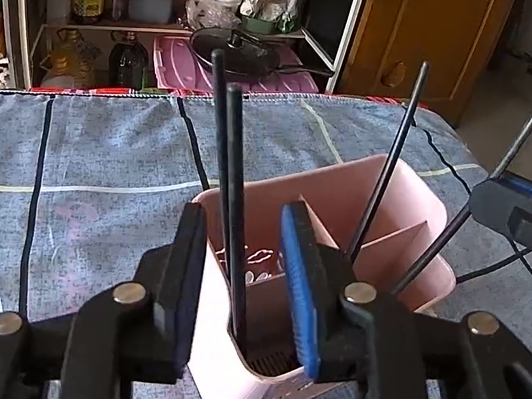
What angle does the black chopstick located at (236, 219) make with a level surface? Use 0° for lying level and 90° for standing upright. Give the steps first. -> Ends: upper (233, 86); lower (238, 352)
Axis, lower to upper (right, down, forward): [0.03, -0.79, -0.62]
Up: [0.22, -0.67, -0.71]
Result: 76°
